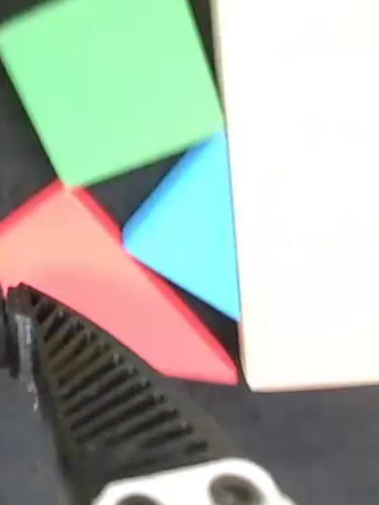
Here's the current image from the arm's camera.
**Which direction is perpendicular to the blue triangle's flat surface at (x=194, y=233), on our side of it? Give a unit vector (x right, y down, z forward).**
(0.14, 0.53, -0.84)

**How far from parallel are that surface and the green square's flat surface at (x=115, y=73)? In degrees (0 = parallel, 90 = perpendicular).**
1 deg

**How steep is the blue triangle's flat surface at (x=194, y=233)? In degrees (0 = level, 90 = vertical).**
2 deg

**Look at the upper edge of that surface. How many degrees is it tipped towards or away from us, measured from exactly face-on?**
30 deg towards us

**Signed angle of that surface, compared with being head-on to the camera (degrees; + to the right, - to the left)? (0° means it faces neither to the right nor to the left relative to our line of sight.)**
10

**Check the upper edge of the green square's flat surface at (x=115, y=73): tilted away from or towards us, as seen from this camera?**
towards us

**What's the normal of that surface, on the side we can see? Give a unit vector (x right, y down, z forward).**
(0.12, 0.52, -0.84)

